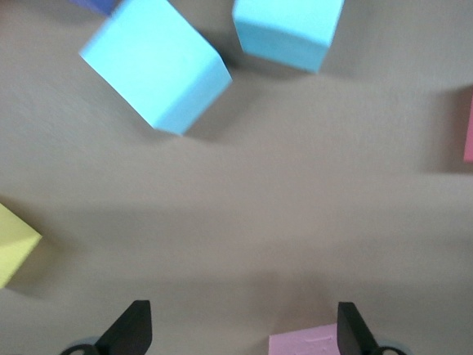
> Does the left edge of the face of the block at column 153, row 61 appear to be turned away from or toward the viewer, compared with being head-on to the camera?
away
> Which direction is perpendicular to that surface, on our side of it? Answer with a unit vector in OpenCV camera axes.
(-0.13, 0.05, -0.99)
